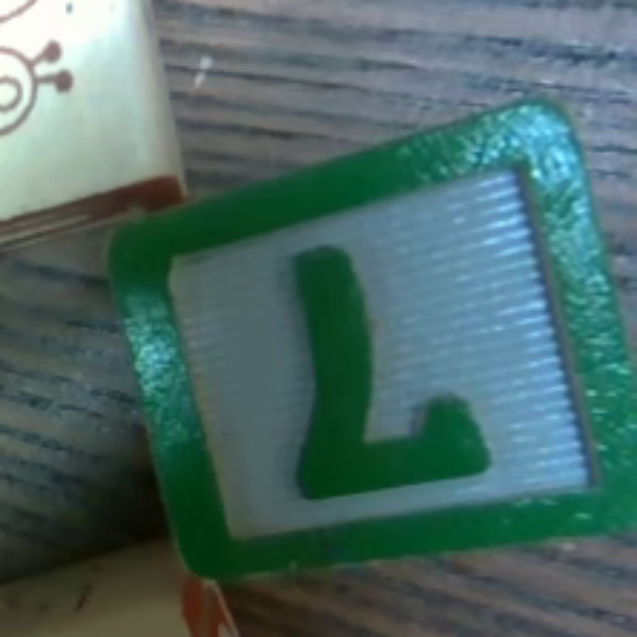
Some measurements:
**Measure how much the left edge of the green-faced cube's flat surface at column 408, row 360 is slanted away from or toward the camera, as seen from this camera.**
7 degrees toward

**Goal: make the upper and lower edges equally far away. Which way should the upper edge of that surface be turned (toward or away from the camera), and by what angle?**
turn it 3 degrees away from the camera

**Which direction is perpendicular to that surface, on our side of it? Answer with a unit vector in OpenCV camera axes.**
(0.06, 0.02, -1.00)

